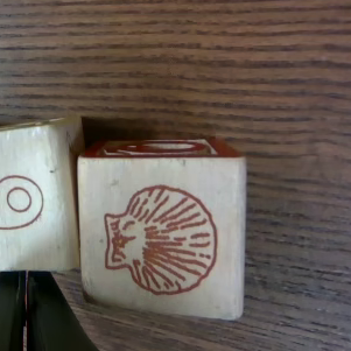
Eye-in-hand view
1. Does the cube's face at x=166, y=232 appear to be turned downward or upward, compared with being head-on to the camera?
Down.
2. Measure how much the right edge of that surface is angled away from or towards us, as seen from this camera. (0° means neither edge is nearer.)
1° away.
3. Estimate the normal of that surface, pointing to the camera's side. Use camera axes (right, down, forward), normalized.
x=0.05, y=0.22, z=-0.97
